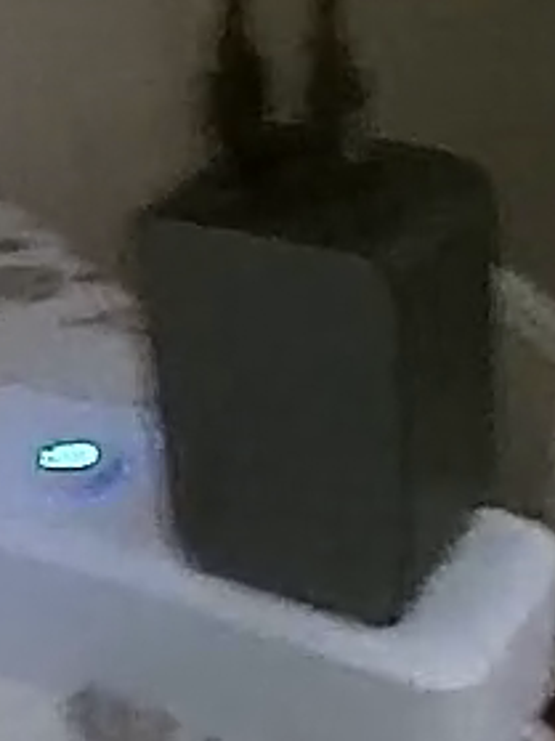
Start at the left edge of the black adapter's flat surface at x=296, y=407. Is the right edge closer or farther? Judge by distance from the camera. closer
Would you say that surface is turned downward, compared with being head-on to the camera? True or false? true
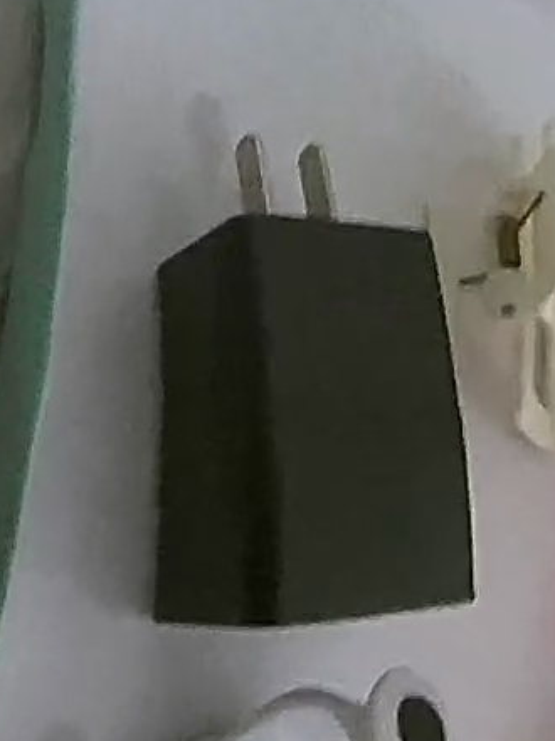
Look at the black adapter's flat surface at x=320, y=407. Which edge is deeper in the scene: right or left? the right edge
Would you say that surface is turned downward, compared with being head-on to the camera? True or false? false
